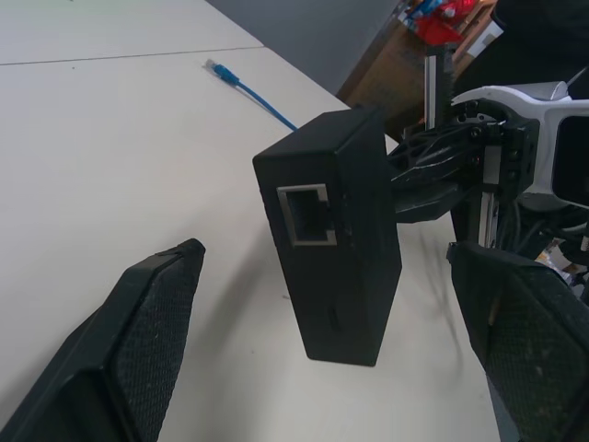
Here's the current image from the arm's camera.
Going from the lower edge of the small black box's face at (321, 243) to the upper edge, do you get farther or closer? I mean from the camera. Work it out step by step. Normal (right, down, forward): (-0.27, 0.40, -0.87)
Result: Closer
